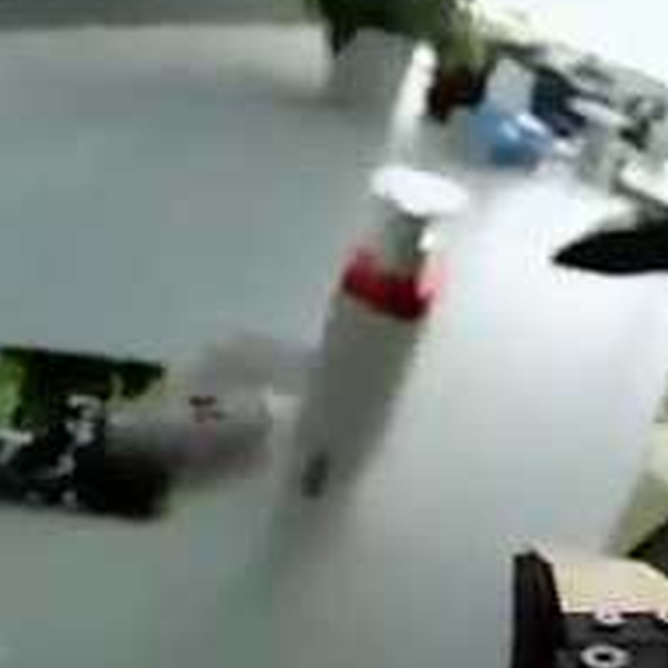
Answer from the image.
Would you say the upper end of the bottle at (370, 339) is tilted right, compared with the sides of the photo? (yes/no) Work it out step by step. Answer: Ends: upper (420, 172); lower (308, 502)
Result: yes
